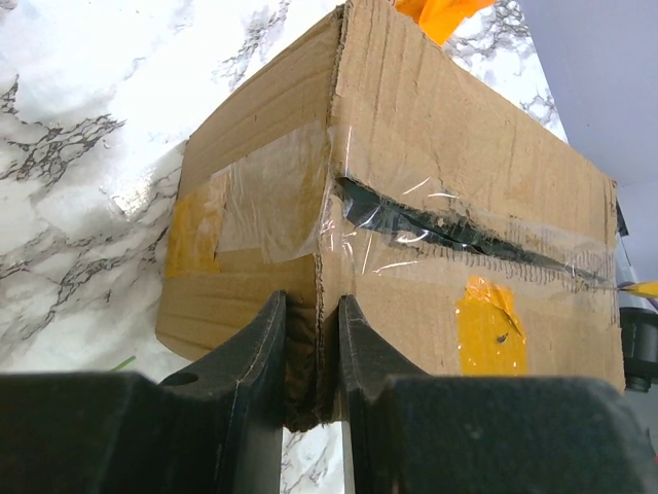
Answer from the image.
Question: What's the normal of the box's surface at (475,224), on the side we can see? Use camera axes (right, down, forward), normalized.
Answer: (0.56, -0.05, -0.83)

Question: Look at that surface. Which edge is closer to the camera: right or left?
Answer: Left.

